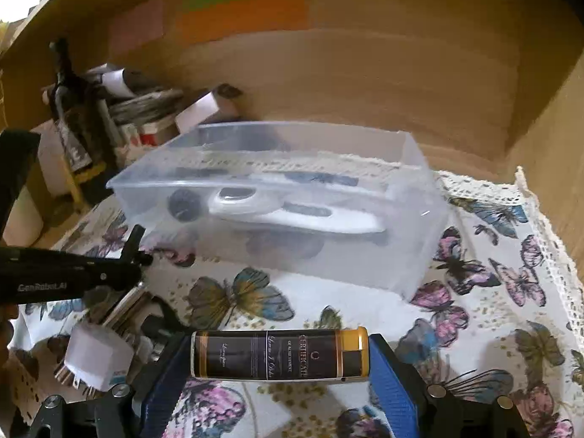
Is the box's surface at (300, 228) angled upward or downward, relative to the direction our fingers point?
down
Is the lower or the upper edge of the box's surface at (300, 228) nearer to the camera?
upper
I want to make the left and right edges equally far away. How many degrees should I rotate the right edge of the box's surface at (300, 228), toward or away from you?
turn it 19 deg away from me
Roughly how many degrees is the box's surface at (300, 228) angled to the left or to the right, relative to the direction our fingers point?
22 deg left
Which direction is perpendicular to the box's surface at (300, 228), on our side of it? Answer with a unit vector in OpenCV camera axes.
(-0.27, 0.59, -0.76)
